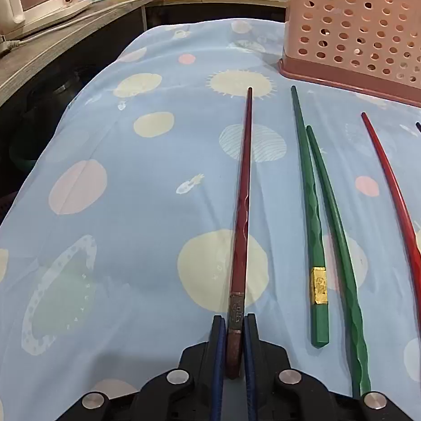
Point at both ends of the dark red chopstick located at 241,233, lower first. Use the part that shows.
231,378 and 249,87
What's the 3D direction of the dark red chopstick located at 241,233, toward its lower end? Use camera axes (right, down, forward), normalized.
x=-0.11, y=0.78, z=-0.61
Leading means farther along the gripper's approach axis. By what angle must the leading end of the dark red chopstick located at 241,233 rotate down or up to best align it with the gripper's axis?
Turn it down by 45°.
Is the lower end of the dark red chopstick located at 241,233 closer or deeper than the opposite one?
Closer.
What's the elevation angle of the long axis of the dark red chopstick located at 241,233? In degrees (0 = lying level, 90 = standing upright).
0°.
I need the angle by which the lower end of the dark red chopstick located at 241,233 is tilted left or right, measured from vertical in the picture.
Left by 4°.
